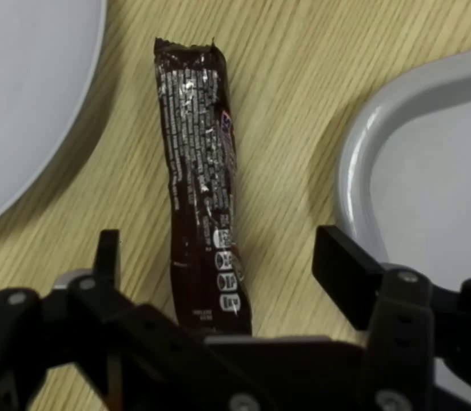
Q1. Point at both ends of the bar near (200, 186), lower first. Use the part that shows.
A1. (210, 335) and (189, 33)

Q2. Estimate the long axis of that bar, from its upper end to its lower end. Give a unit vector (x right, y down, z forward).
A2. (0.07, 0.99, -0.08)

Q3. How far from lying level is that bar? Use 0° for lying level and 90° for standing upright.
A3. 2 degrees

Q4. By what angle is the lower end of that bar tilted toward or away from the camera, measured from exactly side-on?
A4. toward the camera by 8 degrees

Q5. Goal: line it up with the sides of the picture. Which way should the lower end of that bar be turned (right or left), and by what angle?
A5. turn it left by 4 degrees

